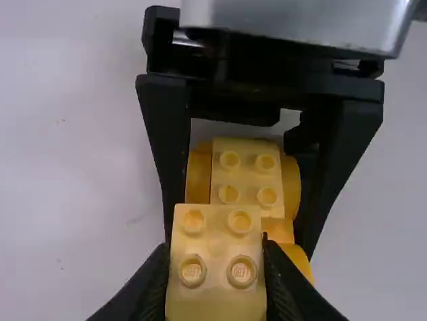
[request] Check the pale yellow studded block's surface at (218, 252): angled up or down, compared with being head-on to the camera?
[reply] up
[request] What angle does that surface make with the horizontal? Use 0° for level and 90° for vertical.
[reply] 3 degrees
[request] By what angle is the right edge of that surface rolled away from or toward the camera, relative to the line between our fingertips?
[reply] away by 1 degree
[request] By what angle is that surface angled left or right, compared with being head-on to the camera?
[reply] right by 1 degree
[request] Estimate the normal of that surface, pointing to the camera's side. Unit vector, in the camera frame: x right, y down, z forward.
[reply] (0.00, -0.51, -0.86)
